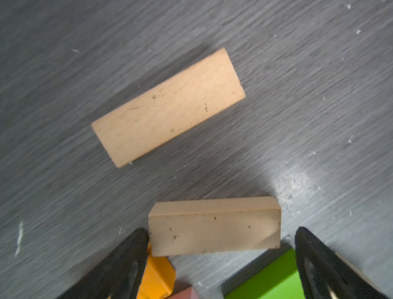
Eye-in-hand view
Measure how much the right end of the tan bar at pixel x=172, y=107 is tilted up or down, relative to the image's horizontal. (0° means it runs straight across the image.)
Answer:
29° up
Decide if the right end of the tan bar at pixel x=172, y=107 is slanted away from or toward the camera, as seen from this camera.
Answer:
toward
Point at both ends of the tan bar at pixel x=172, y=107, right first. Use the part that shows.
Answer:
x=235, y=71 and x=101, y=147
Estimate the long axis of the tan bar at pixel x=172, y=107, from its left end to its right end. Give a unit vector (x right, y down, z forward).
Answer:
[0.88, -0.46, -0.14]
